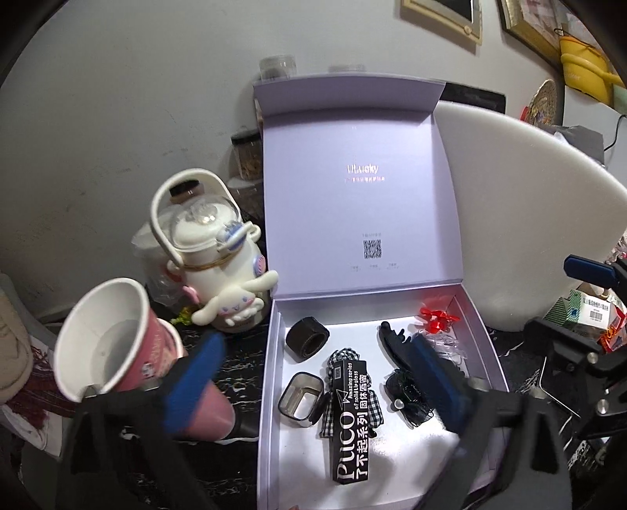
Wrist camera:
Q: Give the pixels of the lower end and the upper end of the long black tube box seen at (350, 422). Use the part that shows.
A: (349, 483) and (349, 359)
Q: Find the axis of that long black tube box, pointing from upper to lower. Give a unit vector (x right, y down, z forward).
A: [-0.02, 0.79, -0.61]
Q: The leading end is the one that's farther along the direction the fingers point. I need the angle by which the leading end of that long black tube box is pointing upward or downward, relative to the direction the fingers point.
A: up by 39 degrees
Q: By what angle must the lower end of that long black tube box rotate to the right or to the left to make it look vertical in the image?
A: 0 degrees
